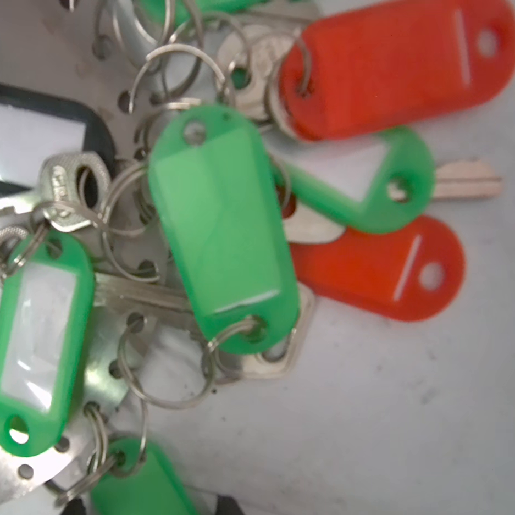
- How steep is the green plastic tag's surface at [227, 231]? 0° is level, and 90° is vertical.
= 2°.
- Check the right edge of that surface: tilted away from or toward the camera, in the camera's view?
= Away.
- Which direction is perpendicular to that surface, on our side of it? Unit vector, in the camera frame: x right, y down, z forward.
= x=0.24, y=0.04, z=-0.97
